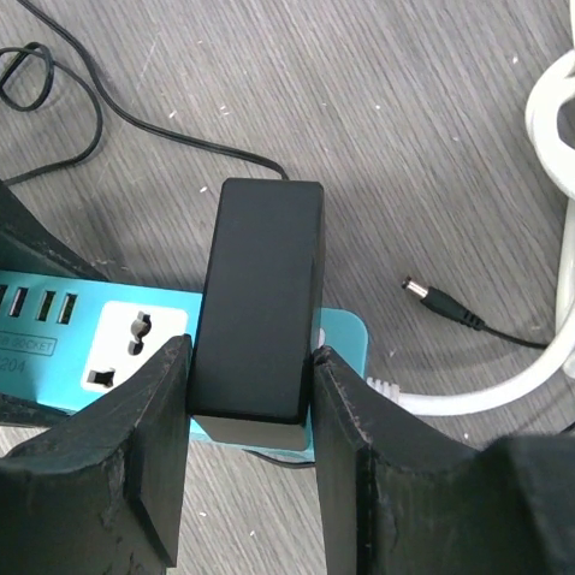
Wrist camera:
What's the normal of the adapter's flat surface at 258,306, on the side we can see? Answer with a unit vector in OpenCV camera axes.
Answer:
x=-0.07, y=-0.35, z=-0.94
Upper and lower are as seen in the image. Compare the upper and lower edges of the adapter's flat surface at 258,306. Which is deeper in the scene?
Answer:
upper
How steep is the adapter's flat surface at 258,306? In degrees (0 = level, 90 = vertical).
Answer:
25°
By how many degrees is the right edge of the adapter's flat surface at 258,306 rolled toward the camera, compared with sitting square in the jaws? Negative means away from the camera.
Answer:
7
